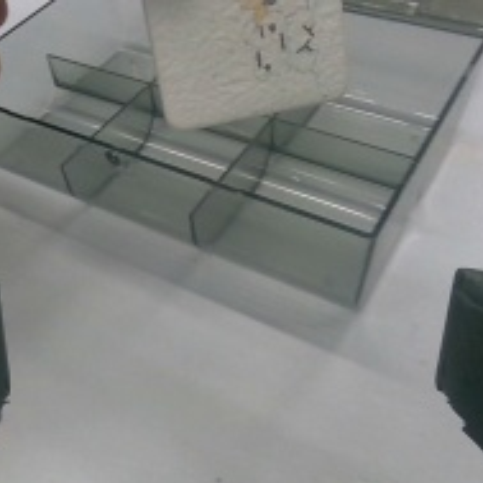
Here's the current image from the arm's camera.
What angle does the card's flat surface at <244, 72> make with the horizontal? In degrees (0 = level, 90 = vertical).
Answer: 67°.
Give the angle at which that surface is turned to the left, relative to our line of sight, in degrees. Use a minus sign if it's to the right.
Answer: -7
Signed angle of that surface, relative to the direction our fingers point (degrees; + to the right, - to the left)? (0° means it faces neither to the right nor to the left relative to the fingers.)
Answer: 1
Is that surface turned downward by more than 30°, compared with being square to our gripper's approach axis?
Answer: No.
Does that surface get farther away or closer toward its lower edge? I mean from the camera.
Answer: Farther away.
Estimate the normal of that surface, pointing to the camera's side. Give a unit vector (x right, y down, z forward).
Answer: (0.11, 0.41, -0.90)
